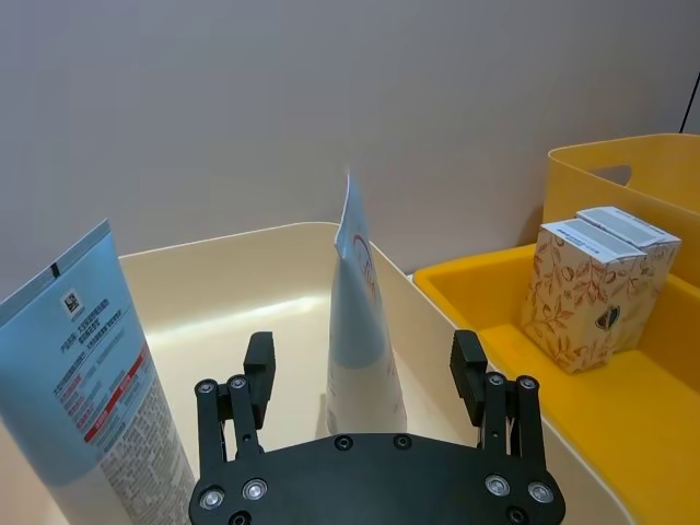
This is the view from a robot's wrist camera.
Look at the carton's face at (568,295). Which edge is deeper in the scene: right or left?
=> the left edge
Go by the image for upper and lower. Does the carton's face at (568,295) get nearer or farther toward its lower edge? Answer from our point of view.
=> farther
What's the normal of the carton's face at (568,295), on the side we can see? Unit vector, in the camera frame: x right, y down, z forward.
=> x=-0.95, y=0.18, z=-0.24
